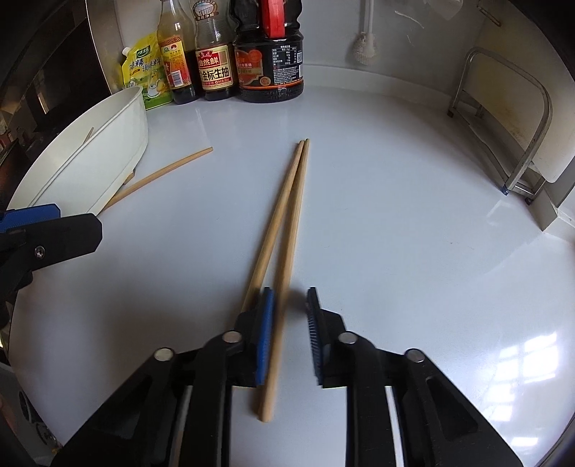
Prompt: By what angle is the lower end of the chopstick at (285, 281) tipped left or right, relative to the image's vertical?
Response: left by 8 degrees

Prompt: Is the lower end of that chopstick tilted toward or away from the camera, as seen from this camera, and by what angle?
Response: toward by 33 degrees

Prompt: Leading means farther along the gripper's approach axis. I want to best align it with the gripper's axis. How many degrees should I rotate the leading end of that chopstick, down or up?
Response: turn it down by 45 degrees

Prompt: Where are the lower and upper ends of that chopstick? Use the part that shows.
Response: (264, 422) and (305, 138)

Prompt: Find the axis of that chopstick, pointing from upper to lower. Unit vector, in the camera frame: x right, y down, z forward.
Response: (-0.13, 0.83, -0.54)

